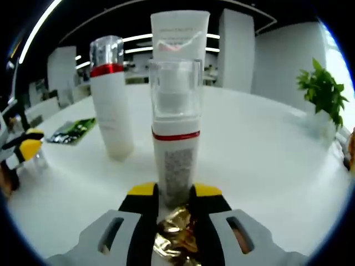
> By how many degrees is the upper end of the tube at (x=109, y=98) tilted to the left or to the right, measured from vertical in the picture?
8 degrees left
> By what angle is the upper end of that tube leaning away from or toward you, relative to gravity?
5 degrees away
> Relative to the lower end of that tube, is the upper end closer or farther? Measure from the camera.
closer
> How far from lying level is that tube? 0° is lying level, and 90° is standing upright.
85 degrees
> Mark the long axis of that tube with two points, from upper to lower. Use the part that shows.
(x=107, y=36) and (x=124, y=159)
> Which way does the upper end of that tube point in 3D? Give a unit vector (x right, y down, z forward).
[-0.01, -0.89, -0.46]
